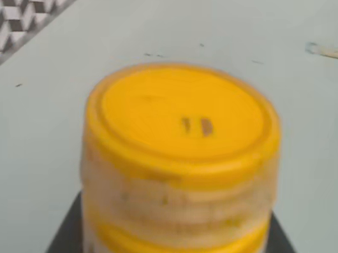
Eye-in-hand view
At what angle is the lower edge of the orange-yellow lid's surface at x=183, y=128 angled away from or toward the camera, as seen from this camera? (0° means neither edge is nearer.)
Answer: 50° toward the camera
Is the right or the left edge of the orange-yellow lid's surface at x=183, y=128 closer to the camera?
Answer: the left edge
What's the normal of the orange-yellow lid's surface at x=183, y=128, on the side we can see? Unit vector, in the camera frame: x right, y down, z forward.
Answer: x=0.08, y=-0.76, z=-0.65
